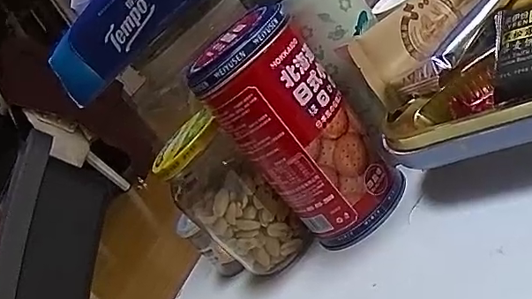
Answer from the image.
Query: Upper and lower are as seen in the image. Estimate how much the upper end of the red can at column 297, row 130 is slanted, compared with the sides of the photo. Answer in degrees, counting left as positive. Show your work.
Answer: Ends: upper column 223, row 32; lower column 376, row 227
Result: 38
